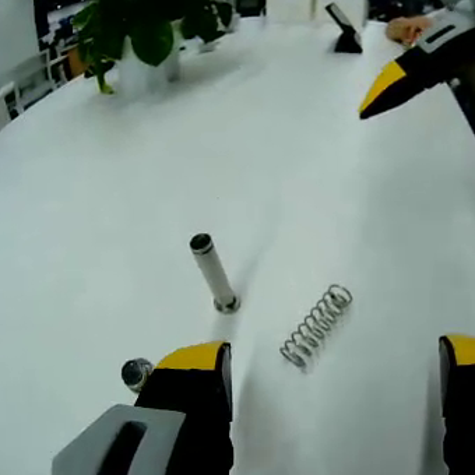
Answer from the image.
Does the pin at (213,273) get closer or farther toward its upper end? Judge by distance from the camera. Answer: closer
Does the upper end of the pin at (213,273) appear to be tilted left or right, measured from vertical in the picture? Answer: left
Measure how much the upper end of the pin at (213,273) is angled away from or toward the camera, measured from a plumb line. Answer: 0°
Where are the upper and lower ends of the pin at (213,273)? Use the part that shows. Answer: (197,234) and (231,312)
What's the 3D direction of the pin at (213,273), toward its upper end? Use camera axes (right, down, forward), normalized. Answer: [-0.17, -0.66, -0.73]
